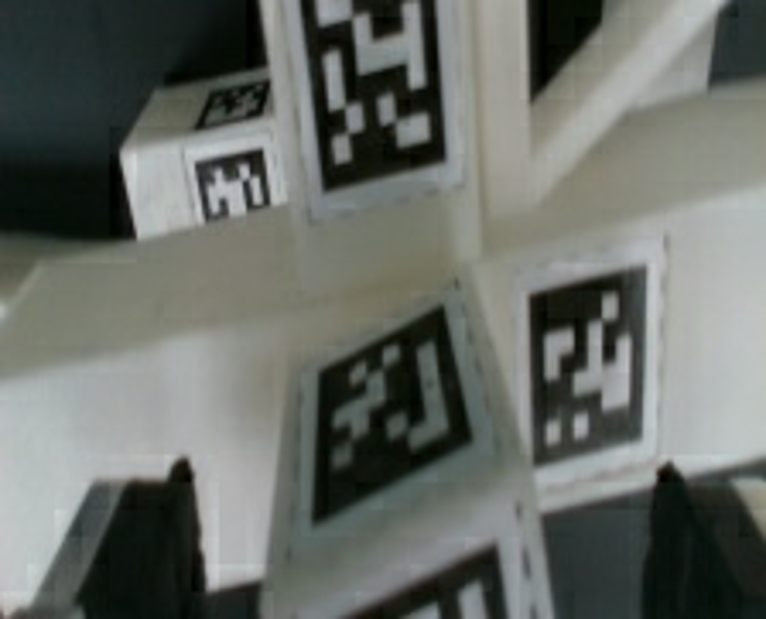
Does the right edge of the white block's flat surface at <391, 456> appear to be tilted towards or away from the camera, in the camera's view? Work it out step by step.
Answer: Normal (right, down, forward): [-0.30, -0.85, -0.44]
Result: towards
